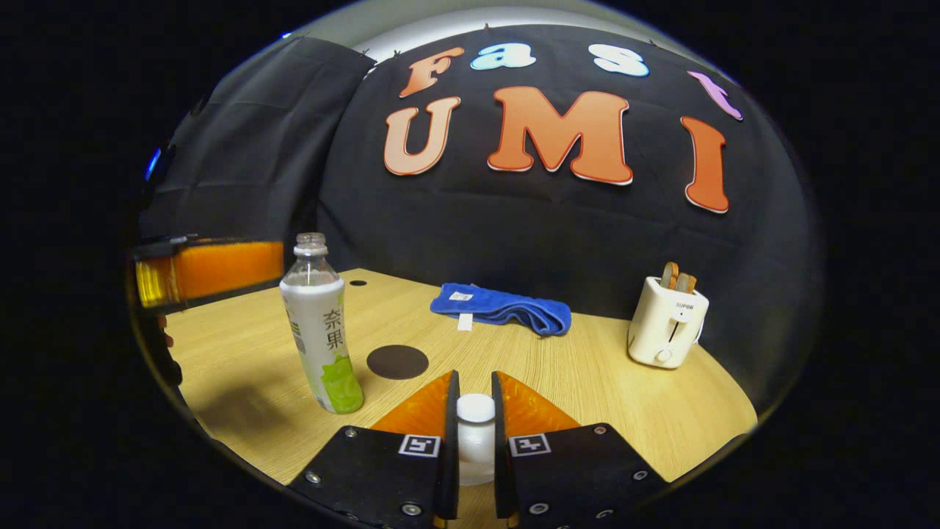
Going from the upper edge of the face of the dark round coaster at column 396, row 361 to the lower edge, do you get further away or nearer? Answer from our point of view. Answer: nearer
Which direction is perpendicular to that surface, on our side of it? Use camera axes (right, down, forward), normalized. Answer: (0.08, -0.98, -0.20)
